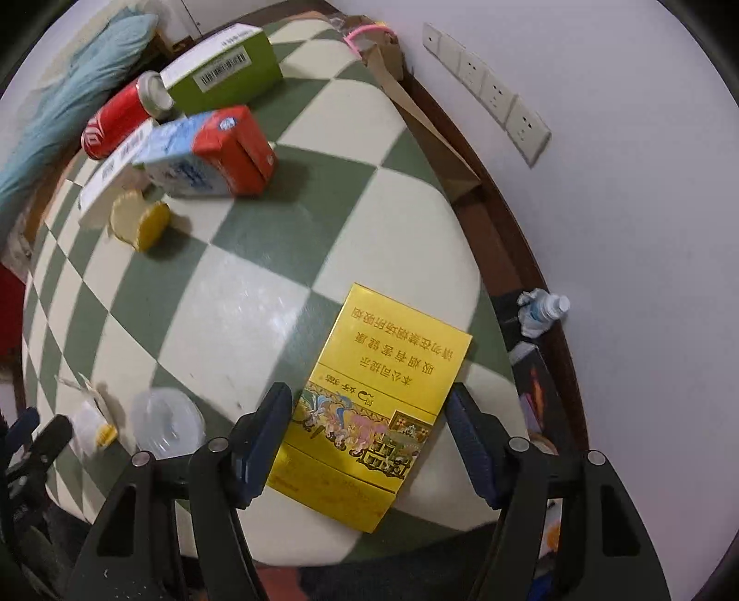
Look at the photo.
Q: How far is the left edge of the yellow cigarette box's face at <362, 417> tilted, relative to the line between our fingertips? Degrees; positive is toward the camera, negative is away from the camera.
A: -5
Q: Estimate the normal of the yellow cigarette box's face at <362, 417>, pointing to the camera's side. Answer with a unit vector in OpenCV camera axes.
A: [-0.08, -0.22, -0.97]
